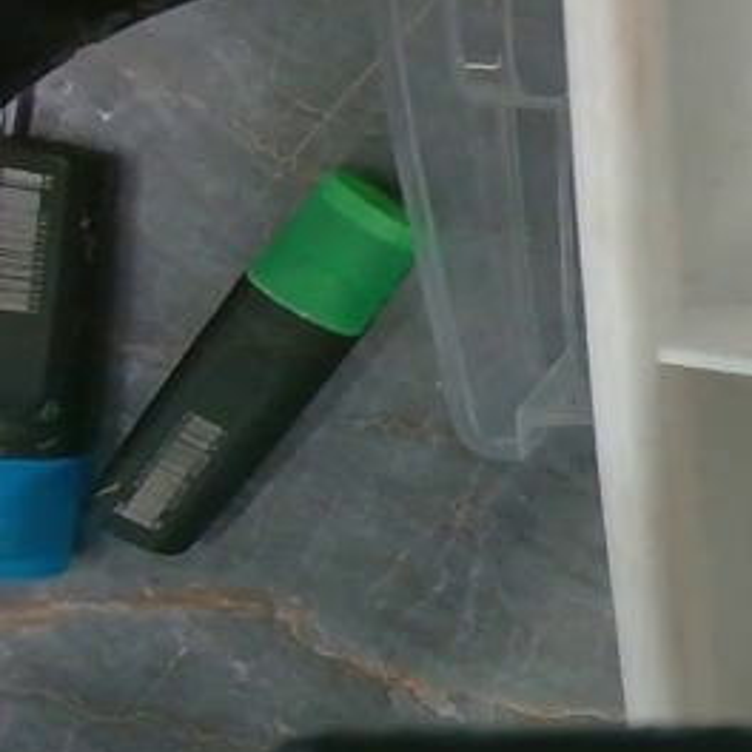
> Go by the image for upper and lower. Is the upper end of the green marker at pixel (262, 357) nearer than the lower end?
Yes
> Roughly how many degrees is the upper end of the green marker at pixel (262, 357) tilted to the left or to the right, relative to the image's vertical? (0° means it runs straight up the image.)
To the right by 36 degrees
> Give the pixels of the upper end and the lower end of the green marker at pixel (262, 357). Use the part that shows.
(384, 189) and (126, 542)
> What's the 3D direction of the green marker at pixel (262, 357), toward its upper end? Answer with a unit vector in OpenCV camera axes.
x=0.48, y=-0.78, z=-0.41
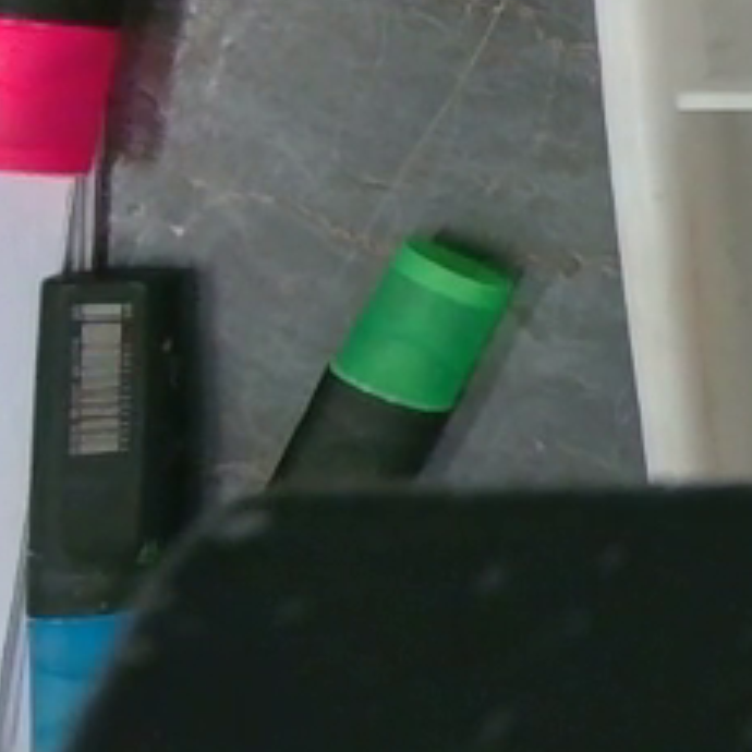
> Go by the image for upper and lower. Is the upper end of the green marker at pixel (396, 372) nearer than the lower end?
Yes
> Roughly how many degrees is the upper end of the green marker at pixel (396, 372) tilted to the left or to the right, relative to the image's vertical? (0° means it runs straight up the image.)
To the right by 29 degrees
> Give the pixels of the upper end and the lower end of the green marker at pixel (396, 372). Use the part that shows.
(463, 250) and (325, 502)
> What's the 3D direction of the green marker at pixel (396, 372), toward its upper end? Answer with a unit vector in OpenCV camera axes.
x=0.37, y=-0.85, z=-0.39
